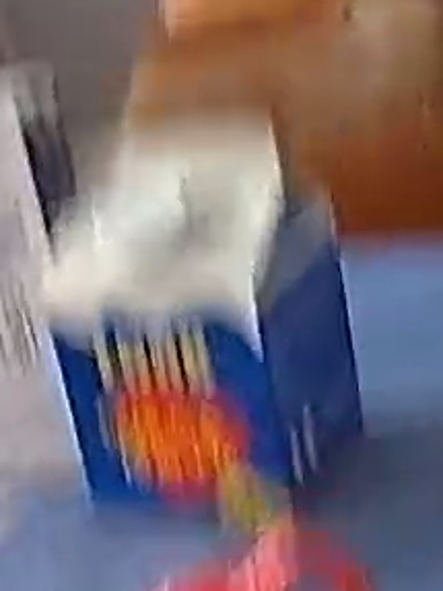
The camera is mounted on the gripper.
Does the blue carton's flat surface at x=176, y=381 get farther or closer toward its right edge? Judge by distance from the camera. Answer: closer
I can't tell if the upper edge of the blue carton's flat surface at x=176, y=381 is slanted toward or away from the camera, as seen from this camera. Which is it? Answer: toward
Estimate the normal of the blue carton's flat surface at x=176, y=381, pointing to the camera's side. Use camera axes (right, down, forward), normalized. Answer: (-0.37, 0.34, -0.86)
